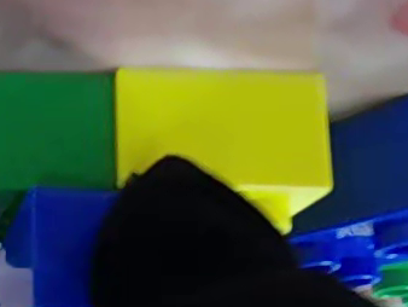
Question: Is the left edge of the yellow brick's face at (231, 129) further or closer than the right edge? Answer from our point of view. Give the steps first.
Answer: Normal (right, down, forward): (0.35, -0.24, -0.91)
Result: closer

